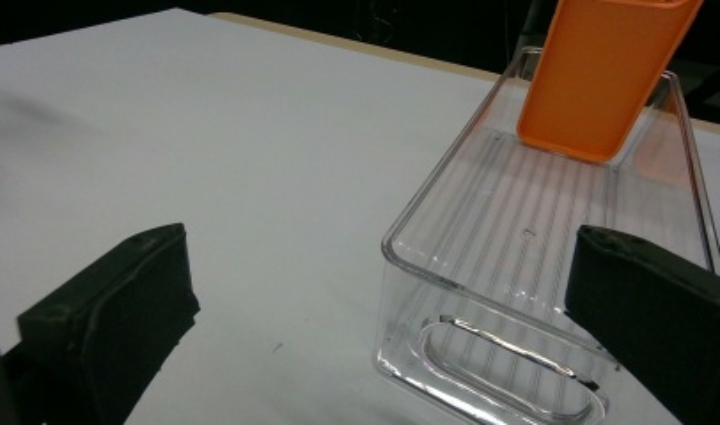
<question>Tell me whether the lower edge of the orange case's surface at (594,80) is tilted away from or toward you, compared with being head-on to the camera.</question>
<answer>away from me</answer>
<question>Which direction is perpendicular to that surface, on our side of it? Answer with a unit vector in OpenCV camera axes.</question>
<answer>[-0.46, 0.48, -0.74]</answer>
